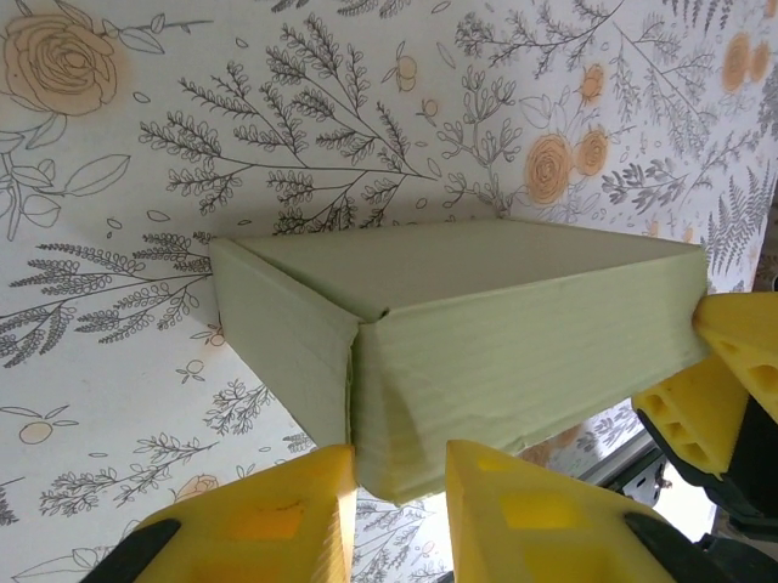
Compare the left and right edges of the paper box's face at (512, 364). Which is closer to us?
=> left
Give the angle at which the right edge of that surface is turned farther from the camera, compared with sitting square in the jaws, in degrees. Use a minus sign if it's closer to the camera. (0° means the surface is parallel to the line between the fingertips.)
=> 35
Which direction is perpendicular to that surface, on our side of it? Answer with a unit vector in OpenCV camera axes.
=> [0.56, 0.06, -0.83]
